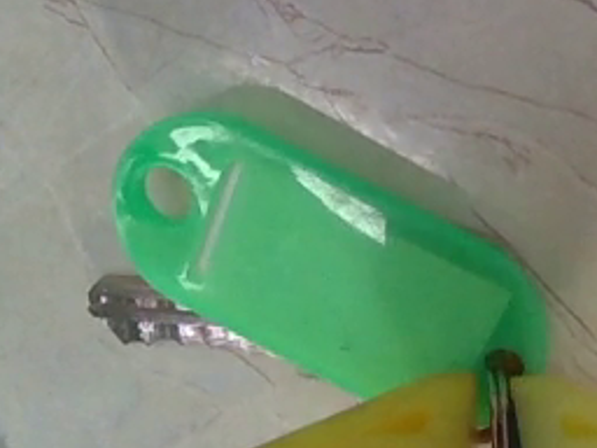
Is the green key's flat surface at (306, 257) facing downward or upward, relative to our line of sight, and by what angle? 21 degrees downward.
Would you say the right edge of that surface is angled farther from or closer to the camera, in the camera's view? Closer to the camera.
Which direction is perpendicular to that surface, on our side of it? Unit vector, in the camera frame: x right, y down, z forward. (-0.43, 0.29, -0.85)
